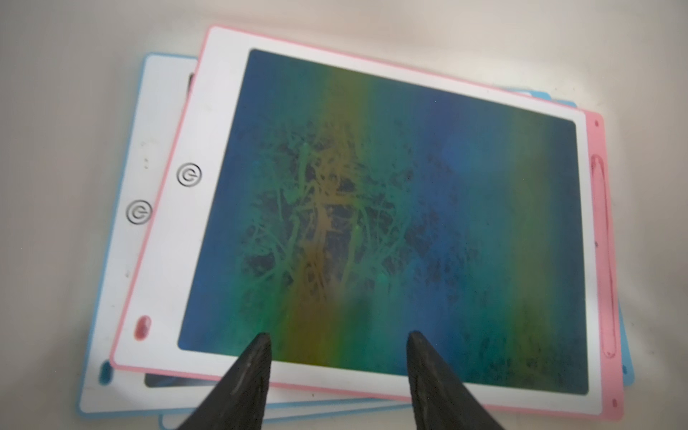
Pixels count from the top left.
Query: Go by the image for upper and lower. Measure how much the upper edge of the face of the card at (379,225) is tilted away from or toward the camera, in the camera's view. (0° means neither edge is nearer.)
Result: 5 degrees away
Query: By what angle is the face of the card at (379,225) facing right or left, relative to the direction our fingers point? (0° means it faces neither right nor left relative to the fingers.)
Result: 8 degrees right
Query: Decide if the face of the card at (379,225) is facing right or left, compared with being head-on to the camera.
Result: Right
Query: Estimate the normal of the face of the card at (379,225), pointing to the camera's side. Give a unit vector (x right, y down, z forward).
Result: [0.12, -0.12, -0.99]
